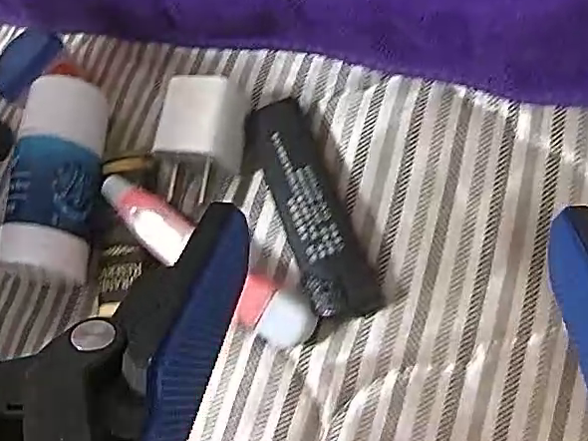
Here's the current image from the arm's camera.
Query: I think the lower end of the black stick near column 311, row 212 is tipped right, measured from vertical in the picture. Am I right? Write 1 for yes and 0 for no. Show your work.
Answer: Ends: lower column 354, row 319; upper column 270, row 103
Result: 1
